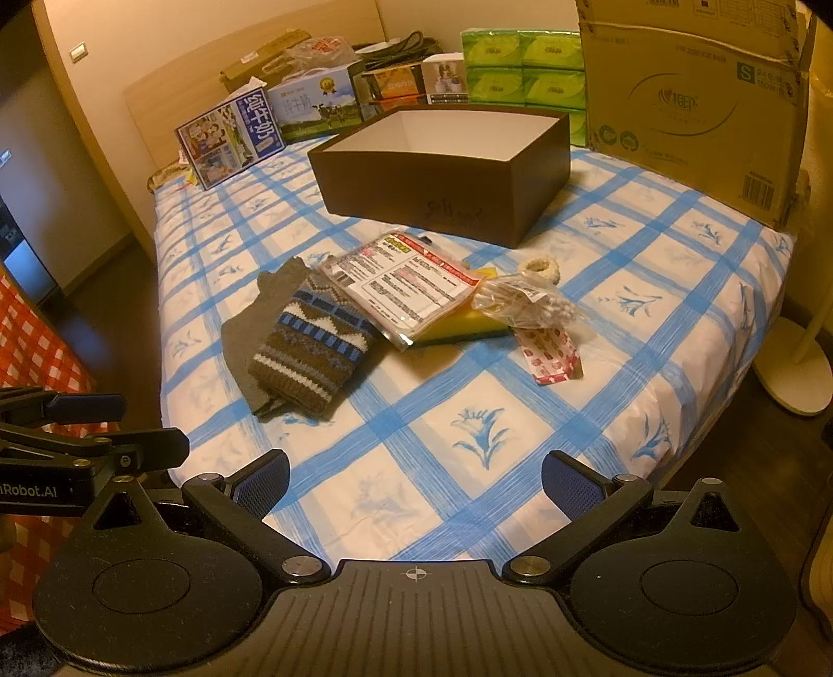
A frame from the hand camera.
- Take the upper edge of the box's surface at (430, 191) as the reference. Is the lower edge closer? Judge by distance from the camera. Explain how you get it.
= Normal (right, down, forward): [-0.56, 0.67, -0.48]
Result: no
